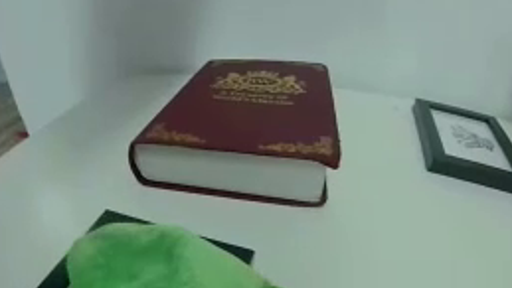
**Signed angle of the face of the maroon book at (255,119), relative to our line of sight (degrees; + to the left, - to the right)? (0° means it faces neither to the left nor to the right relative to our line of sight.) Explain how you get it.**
Normal (right, down, forward): [0.01, -0.85, -0.52]
Result: -1

